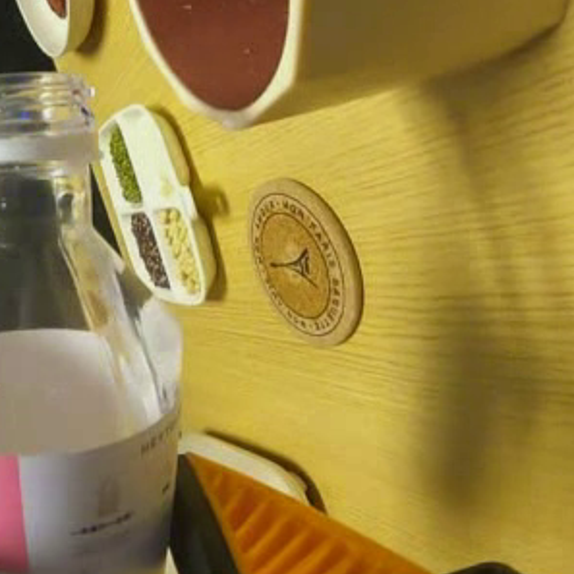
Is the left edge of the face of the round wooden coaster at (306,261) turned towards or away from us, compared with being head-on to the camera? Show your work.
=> Normal (right, down, forward): (-0.82, 0.28, -0.49)
Result: away
